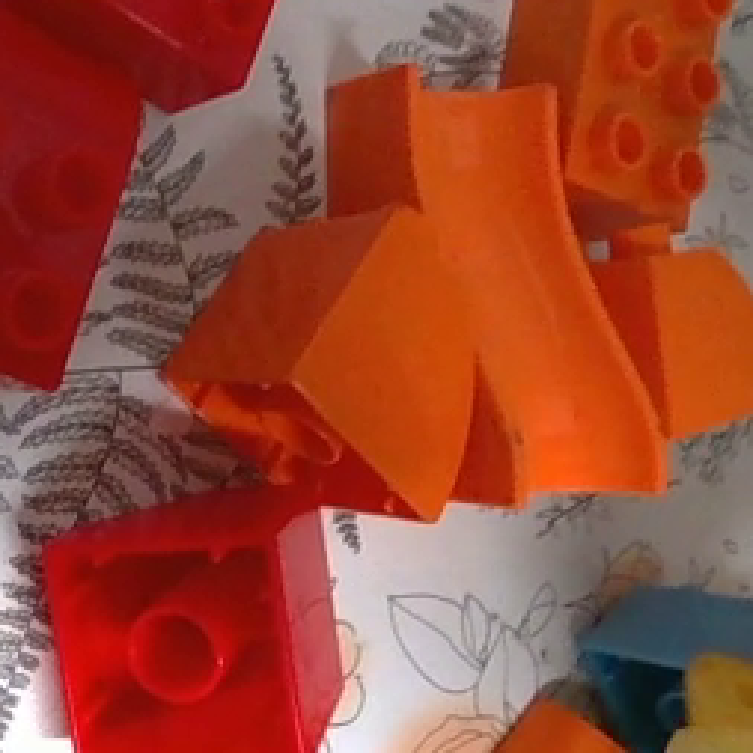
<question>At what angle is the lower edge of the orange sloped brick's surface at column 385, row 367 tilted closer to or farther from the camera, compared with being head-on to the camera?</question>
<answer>1 degree closer to the camera</answer>
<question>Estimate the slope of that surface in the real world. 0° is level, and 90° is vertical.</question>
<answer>1 degree</answer>
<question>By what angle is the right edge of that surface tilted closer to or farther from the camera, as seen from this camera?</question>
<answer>41 degrees farther from the camera</answer>
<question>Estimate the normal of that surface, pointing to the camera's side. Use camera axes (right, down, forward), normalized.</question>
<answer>(0.65, -0.01, -0.76)</answer>
